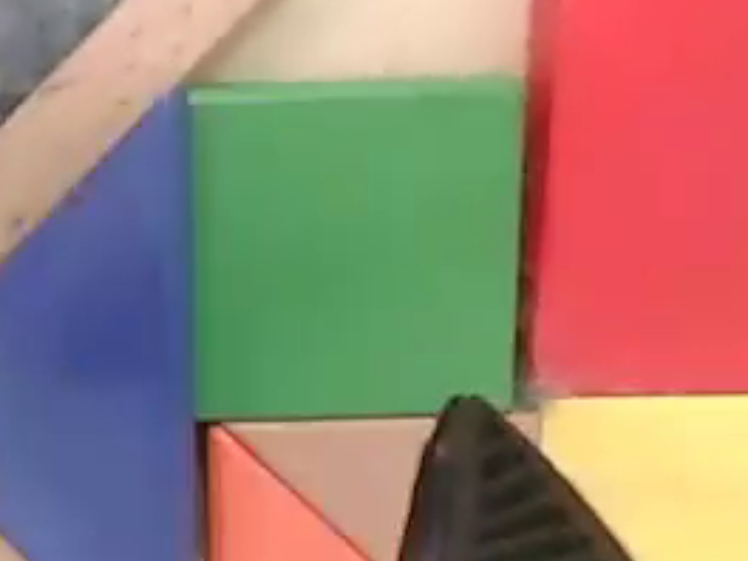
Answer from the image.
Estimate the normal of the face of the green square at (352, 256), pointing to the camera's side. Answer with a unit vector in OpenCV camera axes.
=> (0.20, 0.23, -0.95)
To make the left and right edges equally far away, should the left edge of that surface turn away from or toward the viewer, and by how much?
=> Turn it 11° away from the viewer.
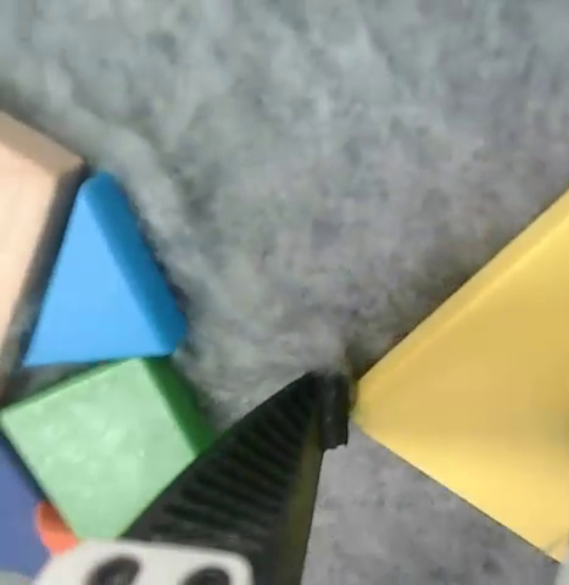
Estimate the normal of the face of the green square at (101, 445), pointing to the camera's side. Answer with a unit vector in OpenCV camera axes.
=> (-0.20, 0.41, -0.89)
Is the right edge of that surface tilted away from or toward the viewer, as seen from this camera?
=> Toward.
